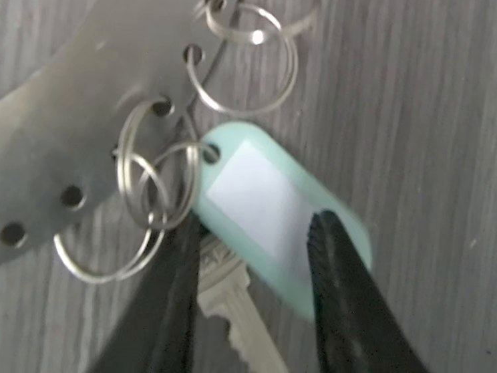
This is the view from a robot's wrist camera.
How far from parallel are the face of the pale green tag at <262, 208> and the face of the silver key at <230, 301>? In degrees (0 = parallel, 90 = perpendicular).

6 deg

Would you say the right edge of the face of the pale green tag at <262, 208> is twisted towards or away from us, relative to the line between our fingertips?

away from us

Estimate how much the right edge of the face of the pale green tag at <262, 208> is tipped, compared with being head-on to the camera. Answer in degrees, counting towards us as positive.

-19

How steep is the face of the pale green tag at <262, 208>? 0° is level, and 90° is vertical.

7 deg

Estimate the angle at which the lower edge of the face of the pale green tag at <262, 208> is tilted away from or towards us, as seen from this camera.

24 deg away from us

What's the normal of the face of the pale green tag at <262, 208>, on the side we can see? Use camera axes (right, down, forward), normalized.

[0.27, 0.35, -0.90]

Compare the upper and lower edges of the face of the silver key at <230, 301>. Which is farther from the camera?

the lower edge

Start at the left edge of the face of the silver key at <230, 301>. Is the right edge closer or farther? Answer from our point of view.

farther

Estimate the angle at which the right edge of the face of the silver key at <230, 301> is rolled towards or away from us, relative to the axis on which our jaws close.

20 deg away from us

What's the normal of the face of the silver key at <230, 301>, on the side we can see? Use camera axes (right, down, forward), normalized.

[0.34, 0.42, -0.84]

